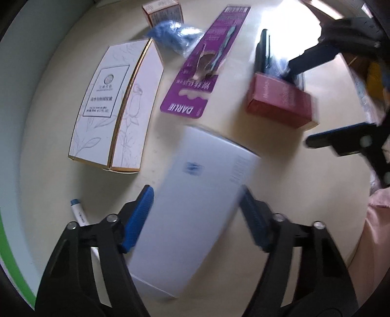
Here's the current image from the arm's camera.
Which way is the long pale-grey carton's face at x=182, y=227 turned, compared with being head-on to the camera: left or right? Left.
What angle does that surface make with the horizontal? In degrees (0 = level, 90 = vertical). 2 deg.
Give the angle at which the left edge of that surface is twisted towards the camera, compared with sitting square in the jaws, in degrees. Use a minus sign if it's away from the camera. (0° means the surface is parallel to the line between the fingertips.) -5
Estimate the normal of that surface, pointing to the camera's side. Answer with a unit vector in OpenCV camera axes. (-0.08, -0.09, -0.99)
